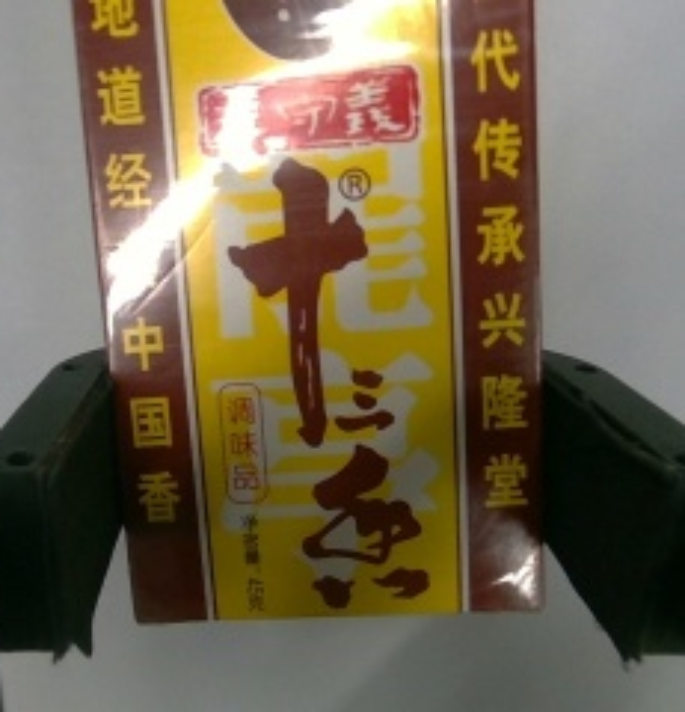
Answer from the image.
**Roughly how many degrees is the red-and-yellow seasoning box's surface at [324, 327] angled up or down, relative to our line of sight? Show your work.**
Normal (right, down, forward): [0.05, 0.15, -0.99]
Result: down by 6 deg

